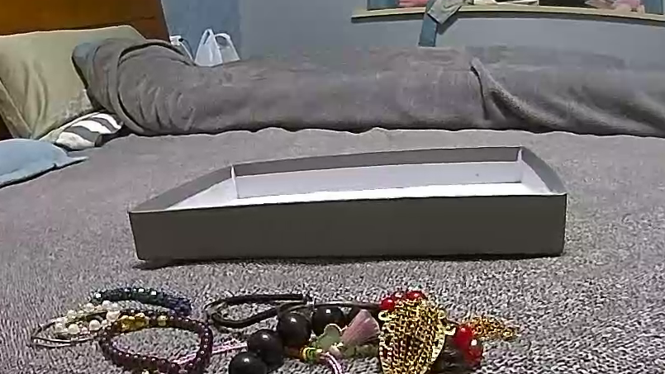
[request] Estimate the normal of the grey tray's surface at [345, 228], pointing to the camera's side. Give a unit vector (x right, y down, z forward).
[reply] (-0.22, 0.23, -0.95)
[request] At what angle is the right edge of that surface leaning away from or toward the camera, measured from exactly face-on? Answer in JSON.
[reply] {"direction": "toward", "degrees": 12}
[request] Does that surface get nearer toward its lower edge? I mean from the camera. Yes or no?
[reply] no
